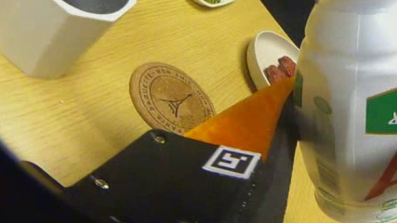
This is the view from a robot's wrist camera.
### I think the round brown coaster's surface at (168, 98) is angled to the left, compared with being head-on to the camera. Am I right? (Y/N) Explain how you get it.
Normal (right, down, forward): [0.54, -0.45, -0.71]
Result: N

